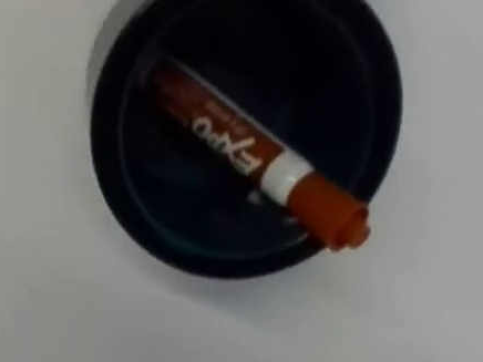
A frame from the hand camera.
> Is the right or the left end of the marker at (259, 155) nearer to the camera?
right
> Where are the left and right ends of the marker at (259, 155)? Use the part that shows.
(156, 67) and (362, 243)
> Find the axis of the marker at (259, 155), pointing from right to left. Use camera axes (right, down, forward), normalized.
x=-0.68, y=-0.59, z=0.43
